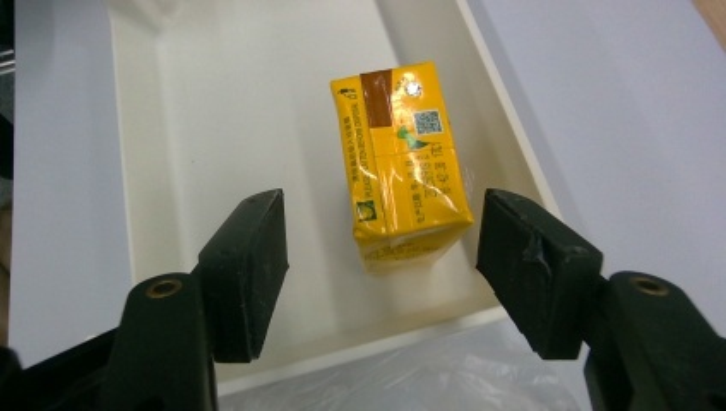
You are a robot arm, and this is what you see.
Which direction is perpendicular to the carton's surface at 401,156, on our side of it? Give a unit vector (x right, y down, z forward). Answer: (-0.09, -0.28, -0.95)
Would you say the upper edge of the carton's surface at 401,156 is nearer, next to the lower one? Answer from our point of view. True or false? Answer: false
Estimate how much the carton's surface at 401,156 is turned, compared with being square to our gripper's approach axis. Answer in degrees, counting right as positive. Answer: -7
